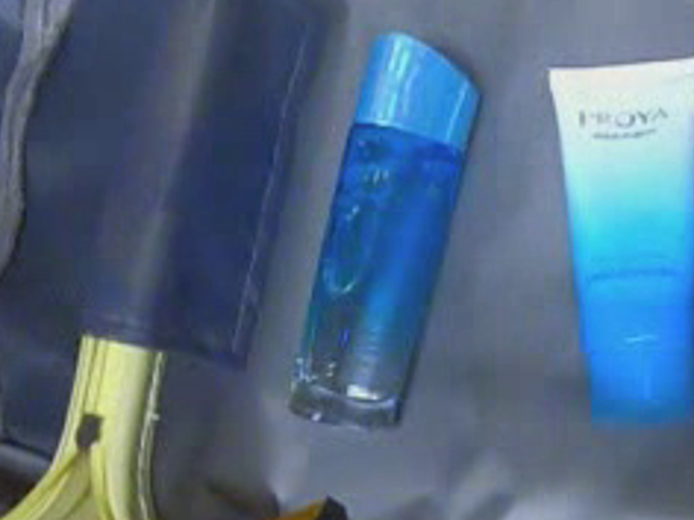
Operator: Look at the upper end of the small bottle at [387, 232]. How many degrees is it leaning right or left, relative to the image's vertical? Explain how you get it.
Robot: Ends: upper [436, 40]; lower [342, 425]
Result: 14° right
